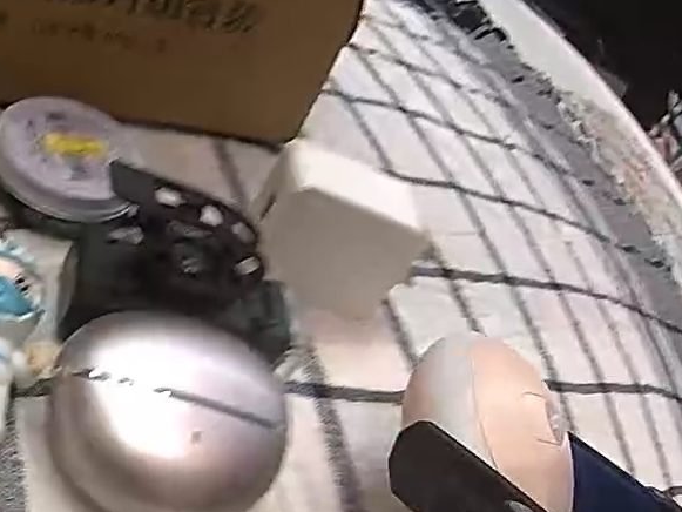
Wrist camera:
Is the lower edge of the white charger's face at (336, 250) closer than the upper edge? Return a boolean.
False
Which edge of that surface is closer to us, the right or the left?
Left.
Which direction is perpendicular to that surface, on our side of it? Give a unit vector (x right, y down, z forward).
x=0.18, y=0.70, z=-0.69
